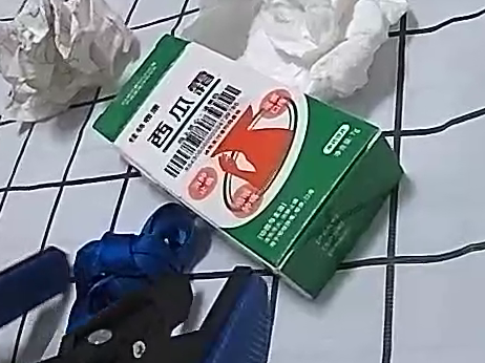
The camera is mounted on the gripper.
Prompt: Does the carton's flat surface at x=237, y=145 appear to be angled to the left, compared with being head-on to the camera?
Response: yep

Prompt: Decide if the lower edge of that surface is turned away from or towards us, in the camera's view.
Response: towards us

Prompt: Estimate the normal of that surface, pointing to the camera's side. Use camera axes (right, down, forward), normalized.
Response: x=-0.51, y=-0.47, z=-0.72

